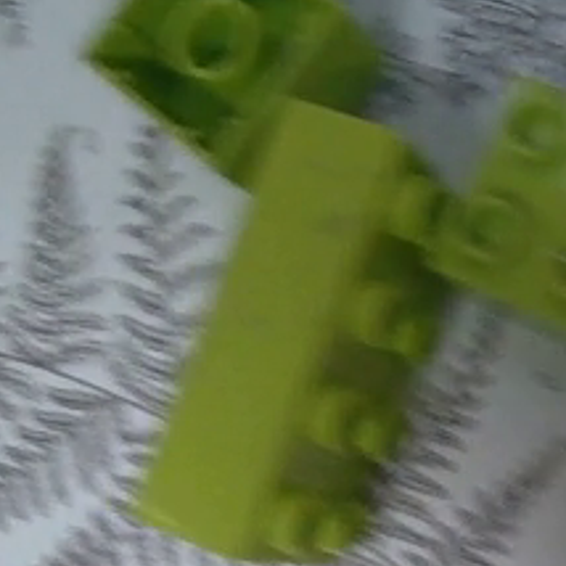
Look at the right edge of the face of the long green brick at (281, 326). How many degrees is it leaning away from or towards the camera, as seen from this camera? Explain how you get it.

Normal (right, down, forward): x=-0.44, y=-0.26, z=-0.86
Result: 27° towards the camera

